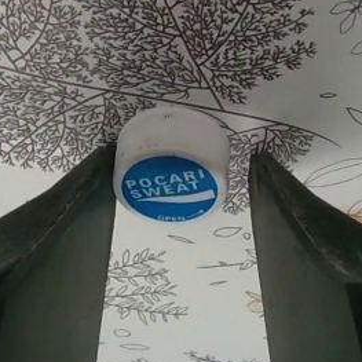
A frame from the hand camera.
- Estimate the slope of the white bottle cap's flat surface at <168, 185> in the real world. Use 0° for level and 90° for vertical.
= 4°
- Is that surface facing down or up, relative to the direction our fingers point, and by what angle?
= 15° up
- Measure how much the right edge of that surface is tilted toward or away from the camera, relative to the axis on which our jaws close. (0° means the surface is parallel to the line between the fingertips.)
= 1° toward the camera
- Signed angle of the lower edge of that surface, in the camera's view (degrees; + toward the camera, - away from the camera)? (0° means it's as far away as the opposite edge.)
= -44
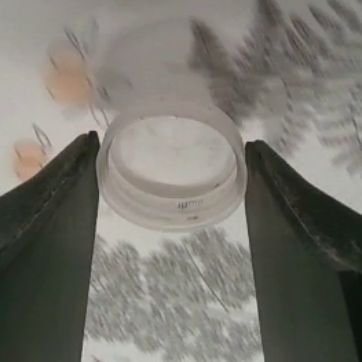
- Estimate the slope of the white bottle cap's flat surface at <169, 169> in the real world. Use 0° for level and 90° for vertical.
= 51°
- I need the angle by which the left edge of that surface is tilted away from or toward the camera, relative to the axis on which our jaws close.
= 0°
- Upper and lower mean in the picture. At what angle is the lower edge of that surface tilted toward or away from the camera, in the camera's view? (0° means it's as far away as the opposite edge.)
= 7° toward the camera
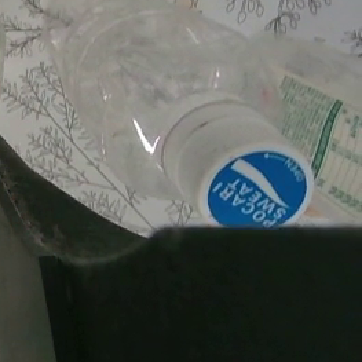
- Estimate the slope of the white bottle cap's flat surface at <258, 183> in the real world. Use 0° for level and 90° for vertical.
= 3°
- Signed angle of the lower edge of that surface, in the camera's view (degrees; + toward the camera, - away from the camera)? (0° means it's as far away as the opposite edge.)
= -30
